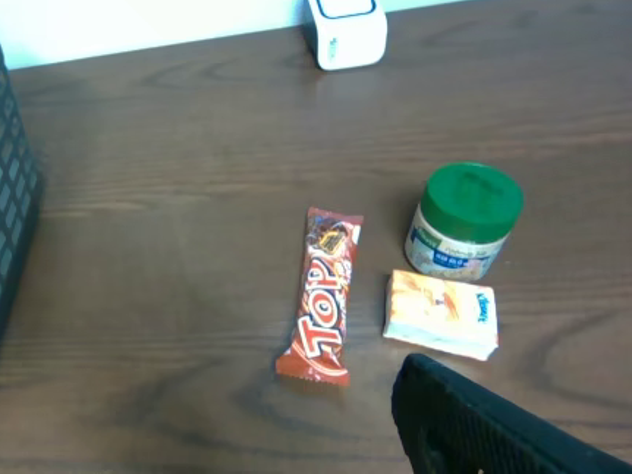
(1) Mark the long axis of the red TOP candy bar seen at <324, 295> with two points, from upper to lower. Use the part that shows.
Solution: <335, 211> and <313, 382>
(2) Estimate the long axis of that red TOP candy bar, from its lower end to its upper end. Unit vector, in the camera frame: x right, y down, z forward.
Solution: [0.12, -0.79, 0.60]
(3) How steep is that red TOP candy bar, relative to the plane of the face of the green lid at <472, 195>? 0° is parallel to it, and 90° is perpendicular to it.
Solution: 1 degree
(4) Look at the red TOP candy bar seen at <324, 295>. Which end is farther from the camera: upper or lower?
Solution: The upper end
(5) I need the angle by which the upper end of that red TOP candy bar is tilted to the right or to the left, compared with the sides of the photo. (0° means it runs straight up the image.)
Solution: 7 degrees to the right
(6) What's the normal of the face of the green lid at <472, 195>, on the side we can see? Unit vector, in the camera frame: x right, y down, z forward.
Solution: [0.05, -0.59, -0.81]
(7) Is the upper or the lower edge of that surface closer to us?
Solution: The lower edge
